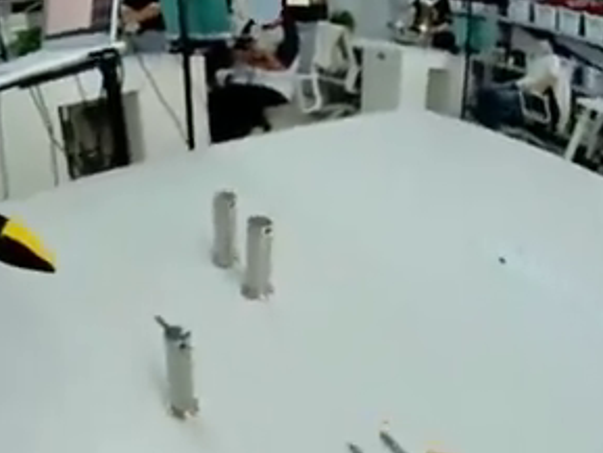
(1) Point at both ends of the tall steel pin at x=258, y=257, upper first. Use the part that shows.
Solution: x=260, y=216 and x=255, y=299
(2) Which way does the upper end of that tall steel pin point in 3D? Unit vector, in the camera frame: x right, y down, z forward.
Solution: (0.09, -0.90, -0.42)
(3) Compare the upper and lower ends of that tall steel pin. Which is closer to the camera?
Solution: Upper.
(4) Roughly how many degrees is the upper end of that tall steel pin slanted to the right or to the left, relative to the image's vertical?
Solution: Right by 3°.
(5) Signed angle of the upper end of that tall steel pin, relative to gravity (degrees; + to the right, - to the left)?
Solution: 2
